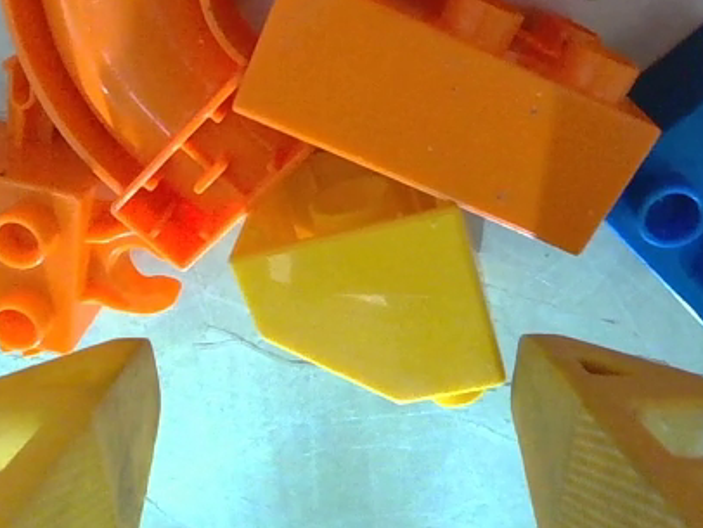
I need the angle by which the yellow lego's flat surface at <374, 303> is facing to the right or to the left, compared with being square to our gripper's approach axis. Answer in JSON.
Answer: {"direction": "left", "degrees": 5}
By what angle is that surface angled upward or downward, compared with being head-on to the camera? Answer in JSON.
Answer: {"direction": "down", "degrees": 35}
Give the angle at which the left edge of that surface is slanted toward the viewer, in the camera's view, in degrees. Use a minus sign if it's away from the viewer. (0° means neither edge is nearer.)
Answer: -2
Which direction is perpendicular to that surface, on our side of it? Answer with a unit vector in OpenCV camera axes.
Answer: (-0.06, 0.53, -0.85)
